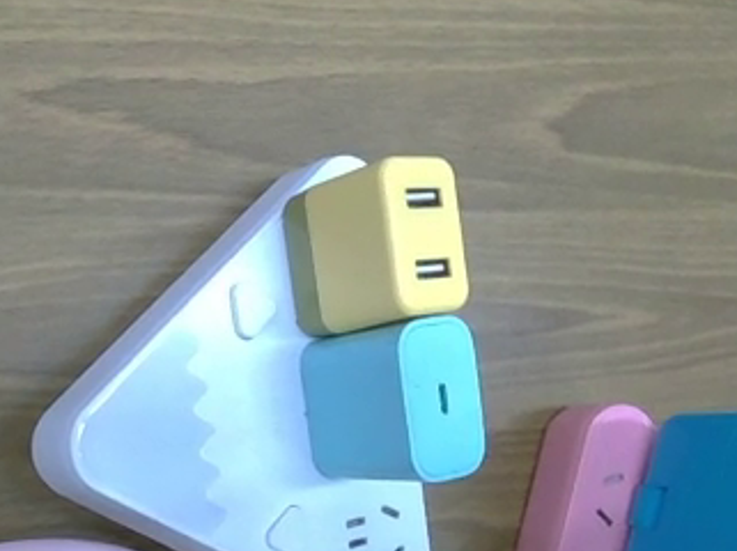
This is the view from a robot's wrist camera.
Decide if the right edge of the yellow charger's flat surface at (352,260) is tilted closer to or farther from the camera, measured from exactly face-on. closer
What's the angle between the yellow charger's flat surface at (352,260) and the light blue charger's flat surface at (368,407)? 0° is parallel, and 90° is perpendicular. 1 degree
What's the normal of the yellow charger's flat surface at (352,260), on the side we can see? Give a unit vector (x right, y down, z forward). [-0.74, 0.06, -0.67]
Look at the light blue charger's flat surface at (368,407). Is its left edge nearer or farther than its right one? farther
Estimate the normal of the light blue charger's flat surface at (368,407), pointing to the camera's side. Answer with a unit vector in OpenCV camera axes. [-0.73, 0.05, -0.69]
